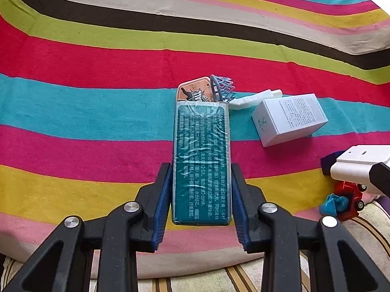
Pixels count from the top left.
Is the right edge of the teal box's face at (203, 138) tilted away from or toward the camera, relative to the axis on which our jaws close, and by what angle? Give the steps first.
Normal (right, down, forward): [0.03, -0.26, -0.97]
Line between the fingertips: [1.00, 0.01, 0.00]
Result: 2° away from the camera.
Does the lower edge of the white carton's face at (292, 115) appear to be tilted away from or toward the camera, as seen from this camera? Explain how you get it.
Normal (right, down, forward): [0.16, -0.35, -0.92]
Result: Toward the camera.
